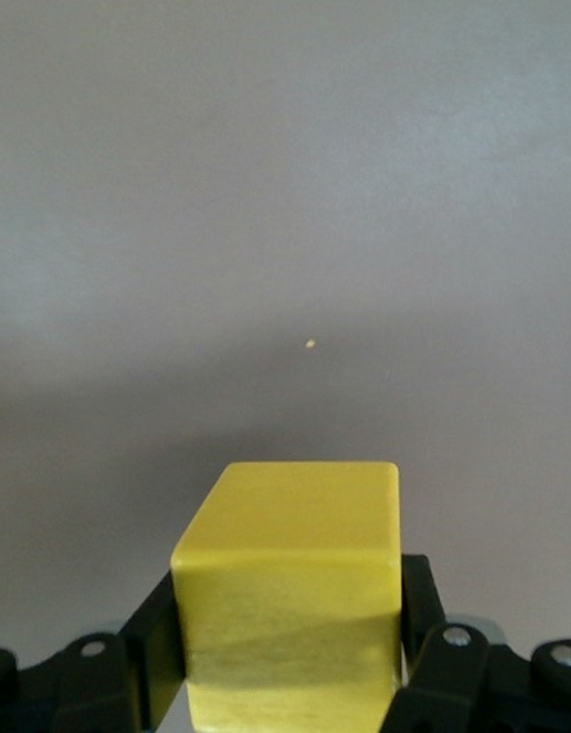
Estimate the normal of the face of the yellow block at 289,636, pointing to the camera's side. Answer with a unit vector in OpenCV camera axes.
x=-0.19, y=0.16, z=-0.97

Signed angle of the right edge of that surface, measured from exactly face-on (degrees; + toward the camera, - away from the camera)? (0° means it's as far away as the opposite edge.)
12

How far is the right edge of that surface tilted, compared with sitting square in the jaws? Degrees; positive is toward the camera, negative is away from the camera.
6

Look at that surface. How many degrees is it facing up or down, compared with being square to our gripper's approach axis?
Down by 3 deg

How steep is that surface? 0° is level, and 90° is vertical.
4 deg

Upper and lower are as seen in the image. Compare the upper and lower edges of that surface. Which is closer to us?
Upper

